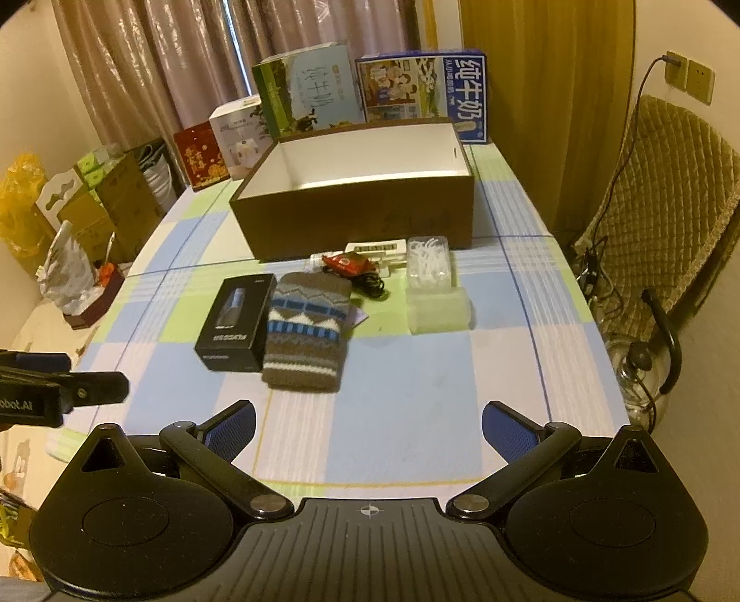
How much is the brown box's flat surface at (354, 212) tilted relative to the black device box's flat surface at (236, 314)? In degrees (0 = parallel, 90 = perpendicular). 88°
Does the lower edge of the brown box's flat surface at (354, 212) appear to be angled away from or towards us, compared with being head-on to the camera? Away
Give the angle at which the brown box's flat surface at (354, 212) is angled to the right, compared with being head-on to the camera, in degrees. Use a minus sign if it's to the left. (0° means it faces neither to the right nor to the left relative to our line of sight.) -8
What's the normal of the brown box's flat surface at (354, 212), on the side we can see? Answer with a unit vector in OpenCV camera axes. (-0.09, 0.75, -0.66)
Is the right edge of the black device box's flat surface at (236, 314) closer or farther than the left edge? Closer
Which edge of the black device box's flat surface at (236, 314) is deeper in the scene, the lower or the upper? Upper
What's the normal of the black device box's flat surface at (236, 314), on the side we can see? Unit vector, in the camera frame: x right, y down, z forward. (-0.11, -0.69, -0.71)
